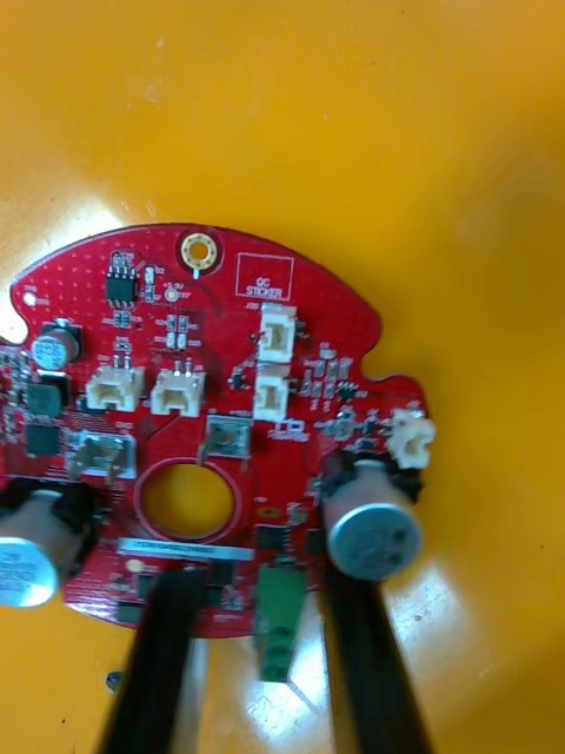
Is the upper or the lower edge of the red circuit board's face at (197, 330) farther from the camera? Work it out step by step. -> Normal (right, down, forward): [0.01, 0.35, -0.94]
Result: Lower
